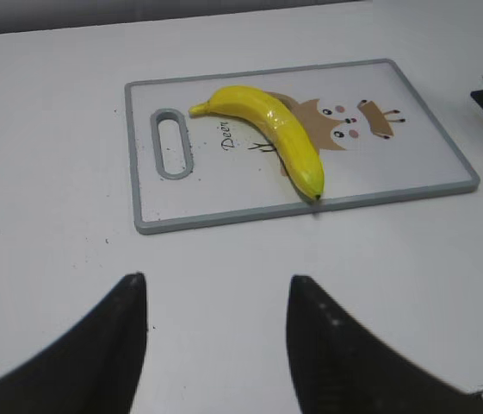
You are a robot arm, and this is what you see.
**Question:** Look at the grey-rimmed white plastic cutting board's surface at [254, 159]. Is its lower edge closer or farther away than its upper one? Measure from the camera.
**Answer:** closer

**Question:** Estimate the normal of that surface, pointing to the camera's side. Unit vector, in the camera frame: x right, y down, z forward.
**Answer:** (0.07, -0.58, -0.81)

